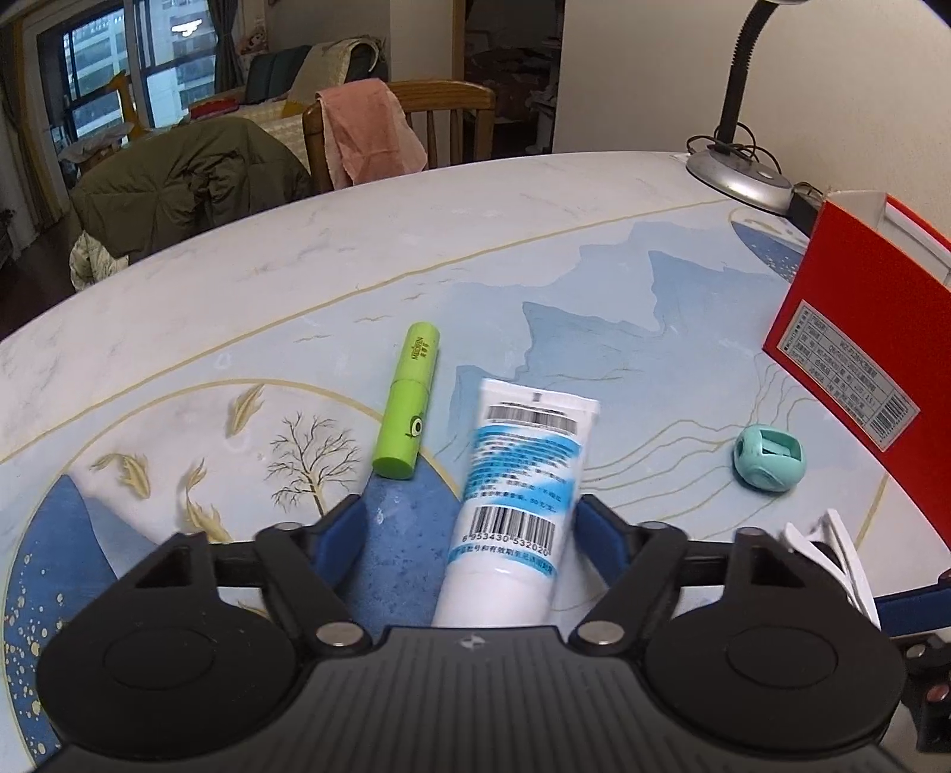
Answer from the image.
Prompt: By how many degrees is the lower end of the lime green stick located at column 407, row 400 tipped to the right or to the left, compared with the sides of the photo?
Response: 12° to the left

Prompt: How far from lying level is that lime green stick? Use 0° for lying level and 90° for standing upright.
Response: 1°

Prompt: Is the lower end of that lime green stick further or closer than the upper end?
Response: closer

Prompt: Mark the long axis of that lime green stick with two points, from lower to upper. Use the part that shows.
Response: column 391, row 479 and column 425, row 321

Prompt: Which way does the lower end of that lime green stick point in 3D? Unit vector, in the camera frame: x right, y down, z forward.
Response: x=-0.07, y=0.74, z=-0.67

